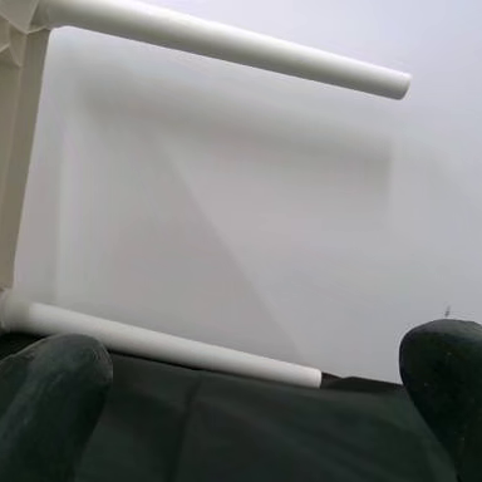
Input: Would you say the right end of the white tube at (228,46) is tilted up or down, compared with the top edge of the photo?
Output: Down
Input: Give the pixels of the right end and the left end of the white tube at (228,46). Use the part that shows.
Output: (408,85) and (39,6)
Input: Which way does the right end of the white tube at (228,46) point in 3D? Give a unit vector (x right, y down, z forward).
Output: (0.97, 0.16, 0.16)
